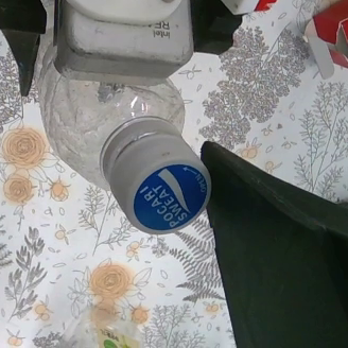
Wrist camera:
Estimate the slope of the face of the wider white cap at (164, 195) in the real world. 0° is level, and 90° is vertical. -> 8°
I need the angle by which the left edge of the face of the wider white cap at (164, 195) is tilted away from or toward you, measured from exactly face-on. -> Toward me by 21°
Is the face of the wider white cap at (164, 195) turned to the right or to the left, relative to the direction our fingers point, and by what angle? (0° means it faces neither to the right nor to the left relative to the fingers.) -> To the right by 10°
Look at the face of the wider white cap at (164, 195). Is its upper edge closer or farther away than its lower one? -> Closer
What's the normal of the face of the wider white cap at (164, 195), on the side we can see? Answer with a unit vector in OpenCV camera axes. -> (0.31, 0.52, -0.80)
